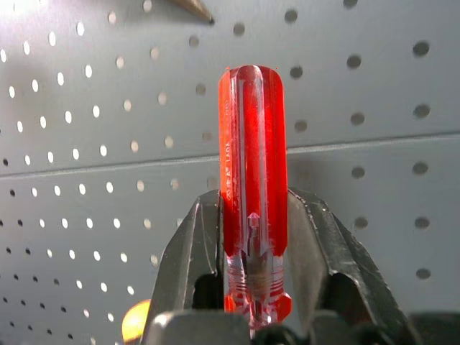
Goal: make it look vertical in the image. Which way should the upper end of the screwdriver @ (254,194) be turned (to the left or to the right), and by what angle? turn it 2° right
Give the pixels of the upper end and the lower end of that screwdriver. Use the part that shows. (250,65) and (257,333)
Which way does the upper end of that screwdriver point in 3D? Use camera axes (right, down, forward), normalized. (-0.03, -1.00, 0.02)
